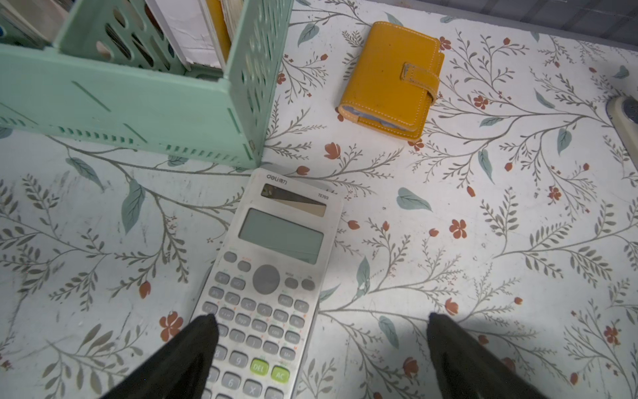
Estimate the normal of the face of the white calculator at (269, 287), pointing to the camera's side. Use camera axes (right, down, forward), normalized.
x=0.09, y=-0.29, z=-0.95
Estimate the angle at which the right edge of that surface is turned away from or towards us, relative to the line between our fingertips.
away from us by 5 deg
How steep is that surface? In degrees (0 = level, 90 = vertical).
1 deg
